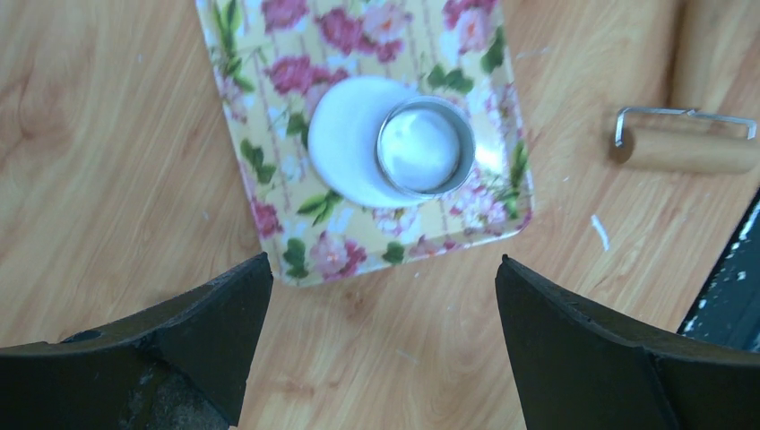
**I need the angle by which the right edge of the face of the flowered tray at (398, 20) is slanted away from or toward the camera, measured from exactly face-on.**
Away by 7 degrees

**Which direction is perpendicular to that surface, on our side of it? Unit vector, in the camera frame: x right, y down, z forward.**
(0.06, 0.10, -0.99)

